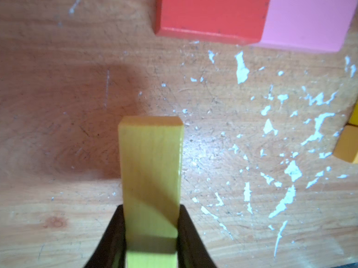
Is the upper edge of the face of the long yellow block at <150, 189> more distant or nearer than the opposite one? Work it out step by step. Normal (right, down, forward): x=0.13, y=0.35, z=-0.93
Result: Nearer
